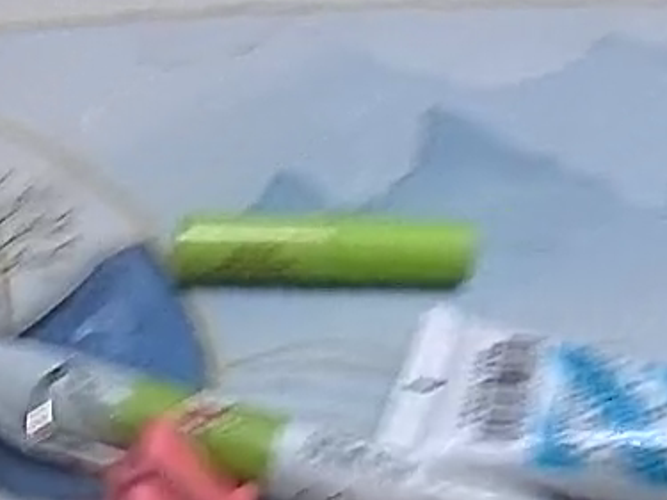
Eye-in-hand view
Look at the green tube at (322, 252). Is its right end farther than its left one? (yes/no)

Yes

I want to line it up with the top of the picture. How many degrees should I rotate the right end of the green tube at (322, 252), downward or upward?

Turn it upward by 3°

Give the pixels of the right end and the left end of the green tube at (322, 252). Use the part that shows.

(475, 260) and (168, 244)

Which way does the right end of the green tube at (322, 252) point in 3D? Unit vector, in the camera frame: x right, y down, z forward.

(0.98, 0.05, 0.19)

